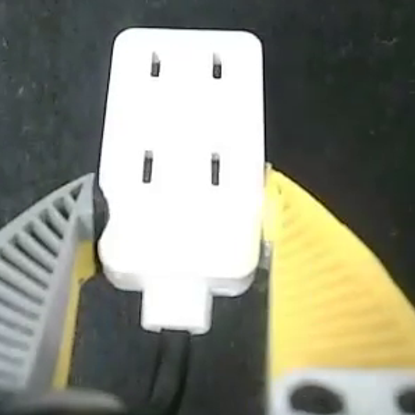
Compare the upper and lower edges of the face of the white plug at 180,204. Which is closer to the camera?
The lower edge
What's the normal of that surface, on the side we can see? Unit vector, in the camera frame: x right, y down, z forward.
[0.02, -0.47, -0.88]
